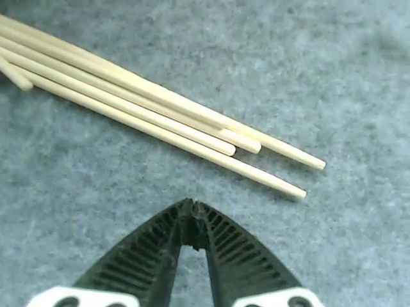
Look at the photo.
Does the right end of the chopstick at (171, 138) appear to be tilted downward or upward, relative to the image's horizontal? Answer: Downward
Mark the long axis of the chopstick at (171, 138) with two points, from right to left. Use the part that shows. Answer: (304, 196) and (13, 70)
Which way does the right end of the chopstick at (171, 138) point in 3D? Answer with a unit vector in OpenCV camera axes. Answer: x=0.91, y=0.40, z=-0.07
